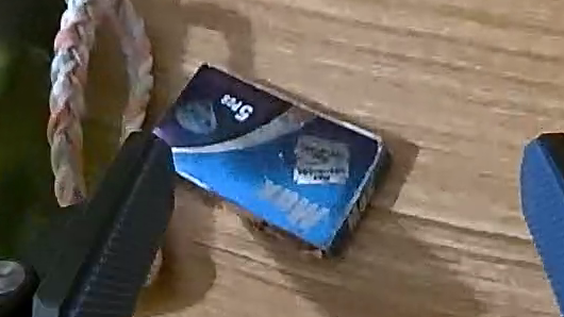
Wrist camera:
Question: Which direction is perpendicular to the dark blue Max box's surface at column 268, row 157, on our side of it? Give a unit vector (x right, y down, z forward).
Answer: [-0.13, -0.43, -0.89]

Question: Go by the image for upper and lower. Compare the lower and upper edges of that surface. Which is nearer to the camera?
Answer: the lower edge

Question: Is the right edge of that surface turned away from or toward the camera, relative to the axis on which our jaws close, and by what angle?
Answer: 4 degrees toward the camera

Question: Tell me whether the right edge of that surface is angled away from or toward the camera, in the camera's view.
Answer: toward the camera

